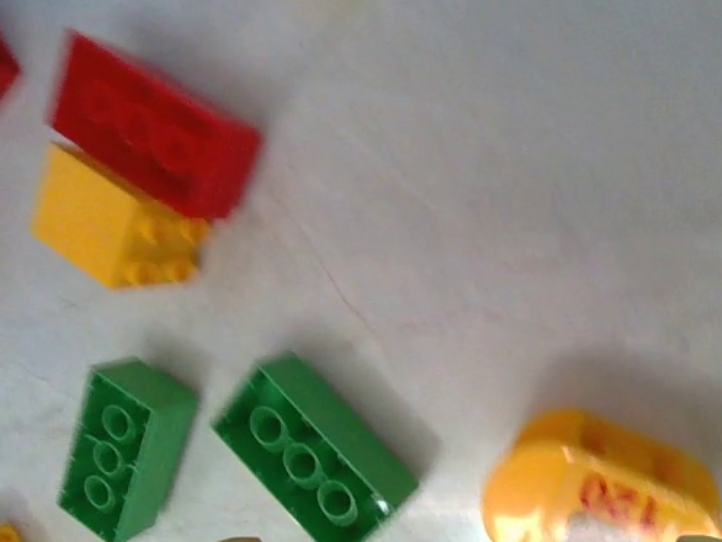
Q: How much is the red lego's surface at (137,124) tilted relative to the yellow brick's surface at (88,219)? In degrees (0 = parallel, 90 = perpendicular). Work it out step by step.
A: Normal (right, down, forward): [-0.47, 0.08, -0.88]
Other normal: [-0.48, 0.05, -0.87]
Result: 2 degrees
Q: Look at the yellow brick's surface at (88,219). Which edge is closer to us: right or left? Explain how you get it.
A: Normal (right, down, forward): [-0.48, 0.05, -0.87]
Result: the right edge
